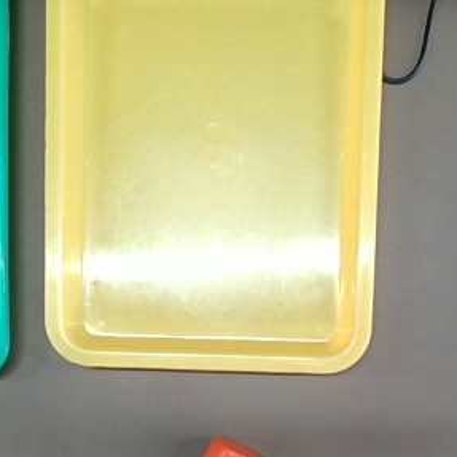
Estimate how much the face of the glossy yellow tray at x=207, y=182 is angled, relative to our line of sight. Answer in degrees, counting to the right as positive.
-4
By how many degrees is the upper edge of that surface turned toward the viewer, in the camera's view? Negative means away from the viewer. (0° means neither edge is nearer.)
-13
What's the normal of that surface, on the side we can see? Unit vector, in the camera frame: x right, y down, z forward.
x=-0.04, y=-0.15, z=-0.99
